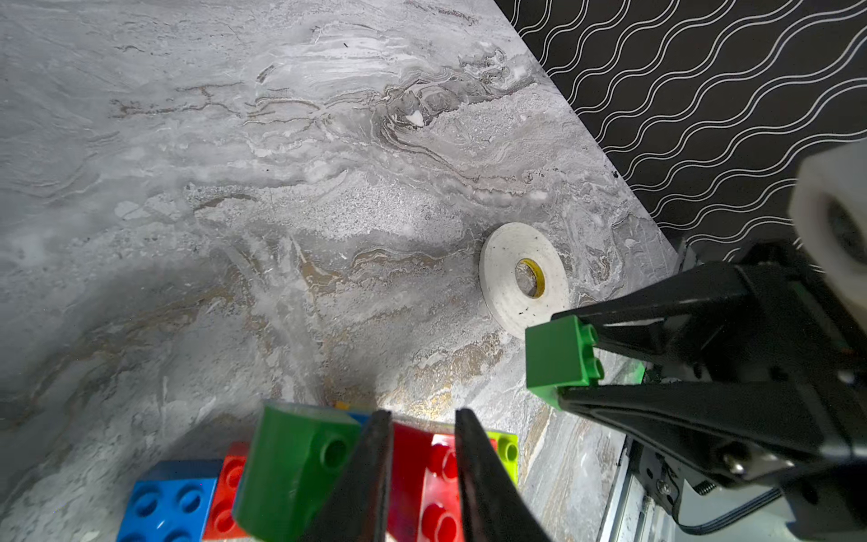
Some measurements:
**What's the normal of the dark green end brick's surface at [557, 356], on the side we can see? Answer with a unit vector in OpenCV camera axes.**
[-0.72, -0.50, -0.48]

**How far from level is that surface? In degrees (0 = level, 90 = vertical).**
78 degrees

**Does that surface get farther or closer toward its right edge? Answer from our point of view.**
closer

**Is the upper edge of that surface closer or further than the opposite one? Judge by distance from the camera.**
further

